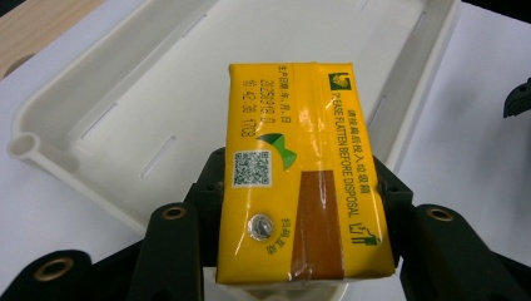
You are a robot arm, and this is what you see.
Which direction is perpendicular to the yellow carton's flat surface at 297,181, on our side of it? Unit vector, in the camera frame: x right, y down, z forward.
(0.03, -0.41, -0.91)

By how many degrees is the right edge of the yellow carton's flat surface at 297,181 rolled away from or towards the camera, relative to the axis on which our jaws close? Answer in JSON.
{"direction": "away", "degrees": 2}

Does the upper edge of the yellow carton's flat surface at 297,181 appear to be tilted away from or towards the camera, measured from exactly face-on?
away

